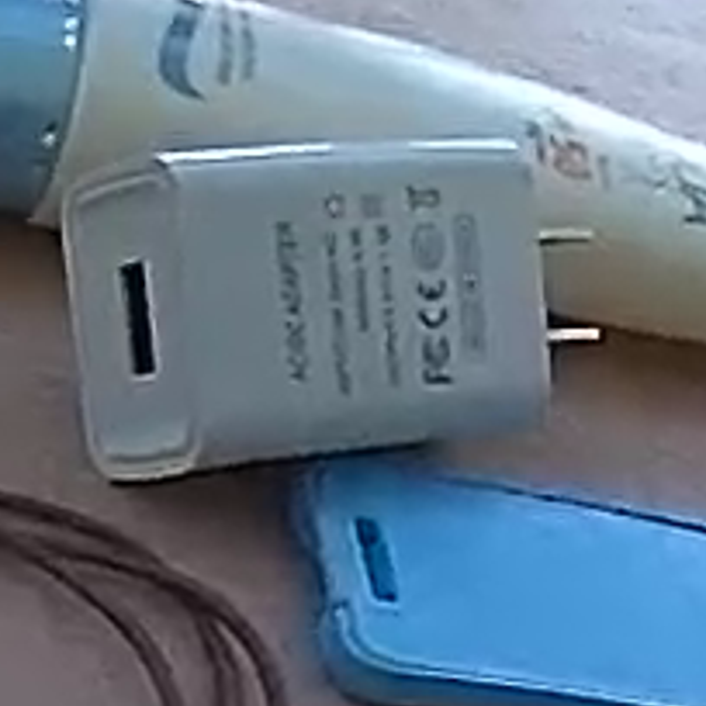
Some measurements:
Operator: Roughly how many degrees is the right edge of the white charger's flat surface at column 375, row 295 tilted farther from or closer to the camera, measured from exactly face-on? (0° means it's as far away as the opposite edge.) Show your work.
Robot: Normal (right, down, forward): x=0.59, y=-0.08, z=-0.81
Result: 37 degrees farther.
